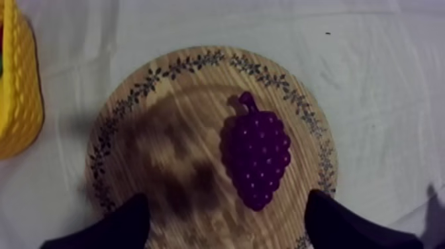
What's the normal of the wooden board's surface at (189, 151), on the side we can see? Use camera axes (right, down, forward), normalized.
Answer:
(0.08, -0.10, -0.99)
